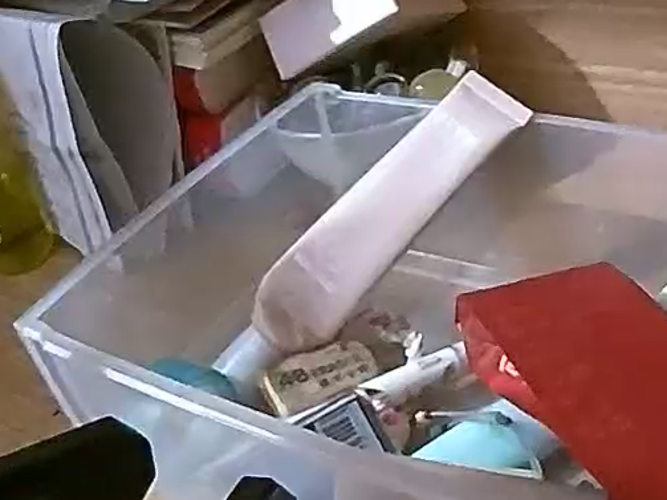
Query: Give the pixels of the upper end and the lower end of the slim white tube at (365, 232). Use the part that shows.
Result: (503, 85) and (233, 383)
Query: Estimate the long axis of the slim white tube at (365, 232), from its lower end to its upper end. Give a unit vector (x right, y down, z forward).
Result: x=0.67, y=-0.74, z=-0.04
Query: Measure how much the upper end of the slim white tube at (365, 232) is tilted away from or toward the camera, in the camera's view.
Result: 0°
